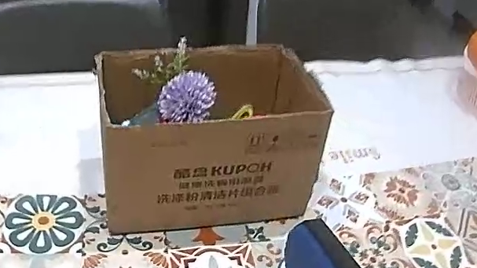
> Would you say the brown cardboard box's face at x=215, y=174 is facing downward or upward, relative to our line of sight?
down
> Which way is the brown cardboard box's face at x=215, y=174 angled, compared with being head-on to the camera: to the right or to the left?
right
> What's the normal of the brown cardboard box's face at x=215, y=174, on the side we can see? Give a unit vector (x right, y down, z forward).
x=0.25, y=0.61, z=-0.75
